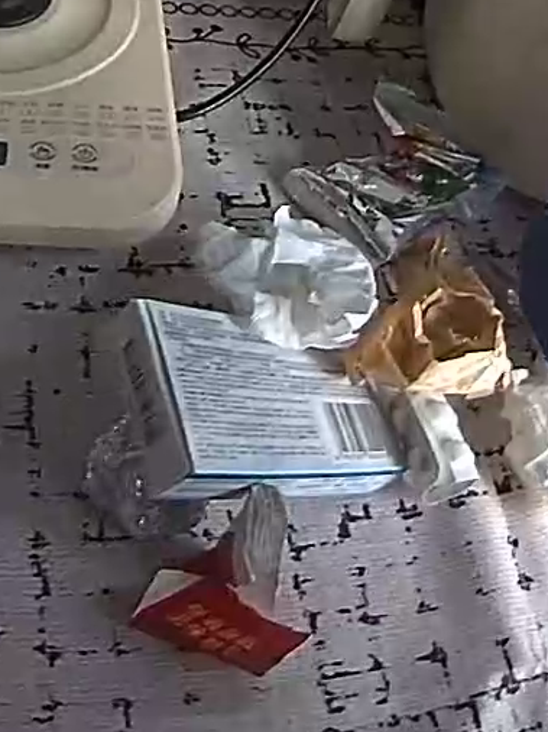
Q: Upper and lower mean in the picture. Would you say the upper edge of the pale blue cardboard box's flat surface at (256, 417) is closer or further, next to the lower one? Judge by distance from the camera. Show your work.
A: Normal (right, down, forward): x=0.65, y=-0.48, z=-0.59
Result: Further
